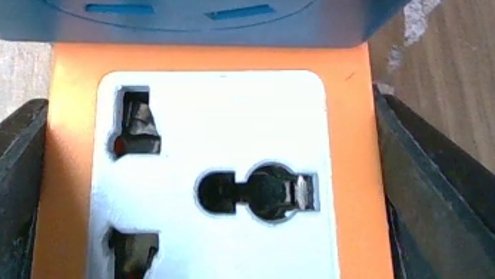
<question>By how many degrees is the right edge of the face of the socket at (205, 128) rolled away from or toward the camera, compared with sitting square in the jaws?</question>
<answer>4° toward</answer>
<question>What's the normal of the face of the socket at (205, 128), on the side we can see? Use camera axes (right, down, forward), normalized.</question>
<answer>[0.00, -0.03, -1.00]</answer>
